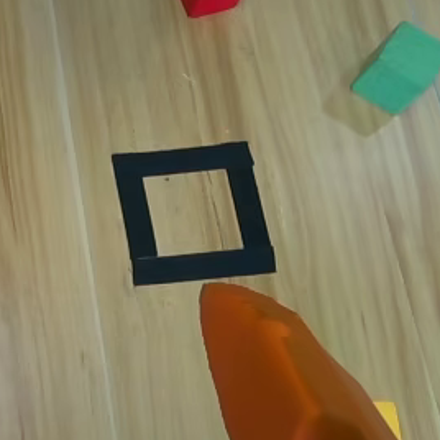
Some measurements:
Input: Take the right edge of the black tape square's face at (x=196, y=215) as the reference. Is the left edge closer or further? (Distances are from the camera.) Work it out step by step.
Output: Normal (right, down, forward): x=0.29, y=-0.33, z=-0.90
Result: closer
